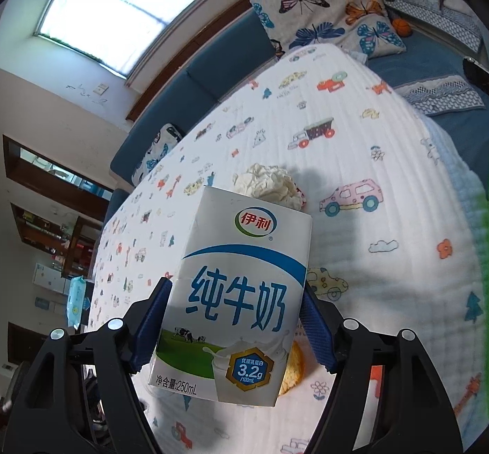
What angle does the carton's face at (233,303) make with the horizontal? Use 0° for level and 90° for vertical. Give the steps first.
Normal (right, down, forward): [0.16, -0.34, -0.93]
Up: [-0.65, -0.35, -0.68]
Result: 50°.
